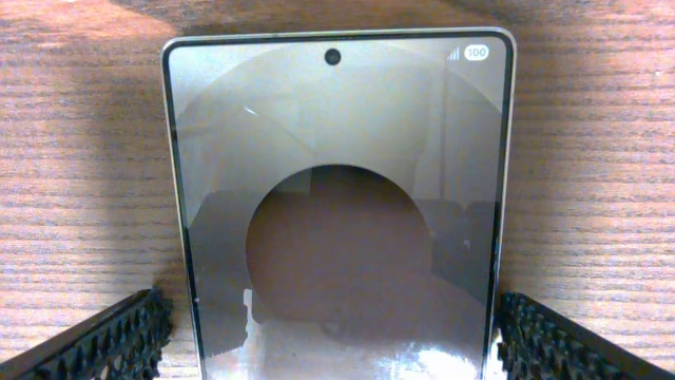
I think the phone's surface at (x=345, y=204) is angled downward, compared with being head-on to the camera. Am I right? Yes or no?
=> yes
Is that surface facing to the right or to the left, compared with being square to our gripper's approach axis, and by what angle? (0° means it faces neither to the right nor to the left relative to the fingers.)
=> 0 degrees
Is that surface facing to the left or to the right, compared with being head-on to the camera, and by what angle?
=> 0 degrees
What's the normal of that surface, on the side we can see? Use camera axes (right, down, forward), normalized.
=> (-0.01, 0.26, -0.96)
